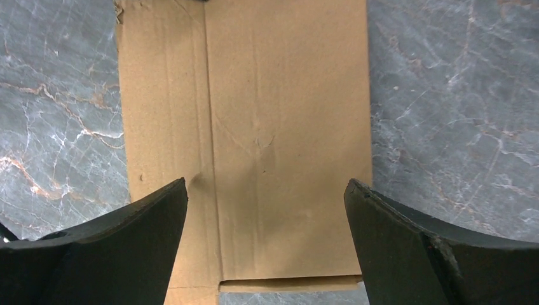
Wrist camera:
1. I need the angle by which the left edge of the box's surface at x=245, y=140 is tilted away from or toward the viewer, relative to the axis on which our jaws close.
away from the viewer by 1°
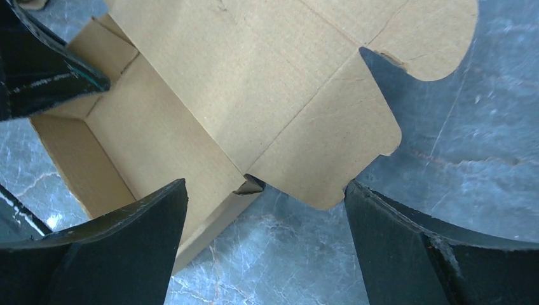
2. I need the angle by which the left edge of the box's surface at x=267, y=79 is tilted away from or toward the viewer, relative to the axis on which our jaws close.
away from the viewer by 22°
